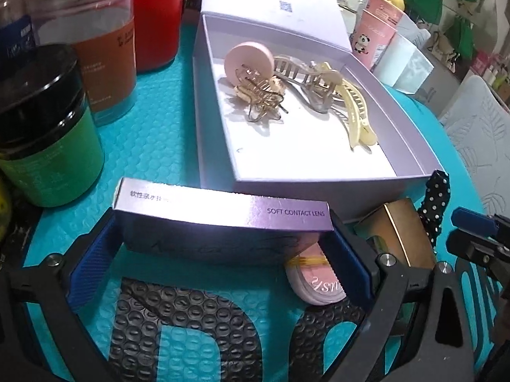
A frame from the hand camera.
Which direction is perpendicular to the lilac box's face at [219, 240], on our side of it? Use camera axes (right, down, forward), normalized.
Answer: [0.07, 0.84, -0.54]
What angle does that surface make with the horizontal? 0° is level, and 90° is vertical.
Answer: 89 degrees
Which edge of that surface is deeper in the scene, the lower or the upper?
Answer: the lower edge
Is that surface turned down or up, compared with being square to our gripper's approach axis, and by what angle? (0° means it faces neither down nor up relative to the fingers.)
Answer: down by 30 degrees
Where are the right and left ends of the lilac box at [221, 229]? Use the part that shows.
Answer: [332, 231] and [111, 213]
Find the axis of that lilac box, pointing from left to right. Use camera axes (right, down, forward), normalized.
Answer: [0.95, 0.09, 0.29]
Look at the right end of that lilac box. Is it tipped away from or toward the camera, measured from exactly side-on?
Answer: away from the camera
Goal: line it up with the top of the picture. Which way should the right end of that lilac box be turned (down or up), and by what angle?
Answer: turn it up by 5 degrees
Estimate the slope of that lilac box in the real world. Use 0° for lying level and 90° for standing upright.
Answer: 2 degrees
